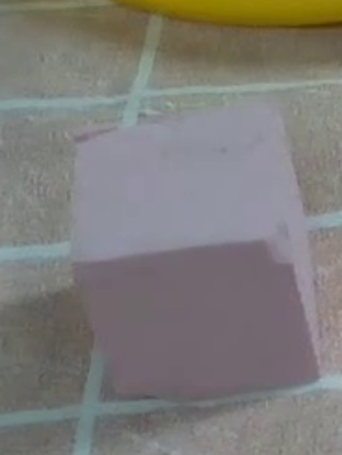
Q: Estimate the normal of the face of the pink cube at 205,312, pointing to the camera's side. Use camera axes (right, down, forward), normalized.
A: x=-0.06, y=0.66, z=-0.75
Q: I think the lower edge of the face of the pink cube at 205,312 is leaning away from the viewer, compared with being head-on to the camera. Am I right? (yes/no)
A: Yes
